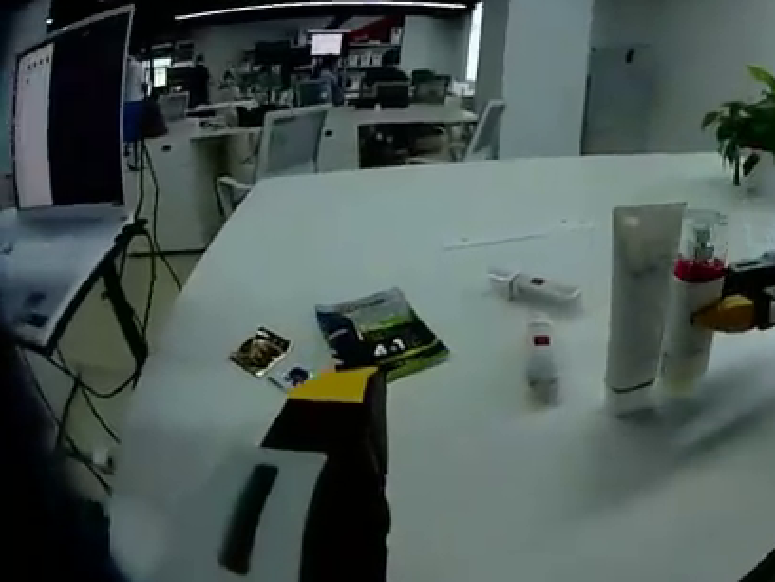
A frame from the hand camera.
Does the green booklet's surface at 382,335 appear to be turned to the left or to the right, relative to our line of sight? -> left
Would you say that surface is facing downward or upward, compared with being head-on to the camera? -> up
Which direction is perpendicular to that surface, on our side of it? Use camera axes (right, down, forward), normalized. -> x=-0.12, y=-0.86, z=-0.50
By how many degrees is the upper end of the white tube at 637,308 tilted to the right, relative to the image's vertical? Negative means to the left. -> 8
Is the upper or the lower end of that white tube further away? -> lower
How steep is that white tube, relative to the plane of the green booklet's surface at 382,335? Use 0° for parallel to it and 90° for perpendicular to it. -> 88°
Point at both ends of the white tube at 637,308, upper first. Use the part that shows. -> 650,200 and 622,414
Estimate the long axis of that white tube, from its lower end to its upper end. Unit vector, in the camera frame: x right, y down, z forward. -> x=-0.12, y=-0.87, z=-0.47
